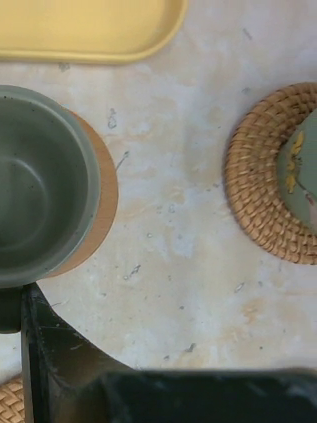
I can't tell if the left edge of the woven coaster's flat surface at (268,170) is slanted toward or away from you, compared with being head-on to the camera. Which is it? Toward.
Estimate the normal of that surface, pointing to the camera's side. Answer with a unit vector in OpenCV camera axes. (0.43, -0.01, -0.90)
